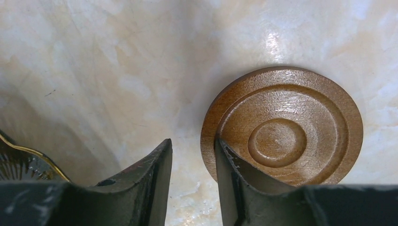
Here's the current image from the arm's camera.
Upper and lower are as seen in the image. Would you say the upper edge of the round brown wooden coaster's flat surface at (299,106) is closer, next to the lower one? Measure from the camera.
yes
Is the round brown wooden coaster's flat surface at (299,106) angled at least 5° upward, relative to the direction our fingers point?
yes
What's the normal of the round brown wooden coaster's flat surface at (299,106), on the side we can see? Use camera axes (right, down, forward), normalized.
(-0.13, 0.37, -0.92)
